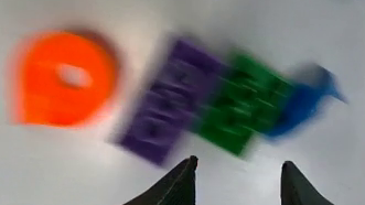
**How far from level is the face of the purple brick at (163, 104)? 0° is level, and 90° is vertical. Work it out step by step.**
Normal (right, down, forward): [-0.09, 0.13, -0.99]
Up: [-0.06, 0.20, -0.98]
Result: 5°.

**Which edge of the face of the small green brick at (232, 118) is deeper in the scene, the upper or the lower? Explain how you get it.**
Normal (right, down, forward): [-0.06, 0.15, -0.99]
Result: The lower edge.

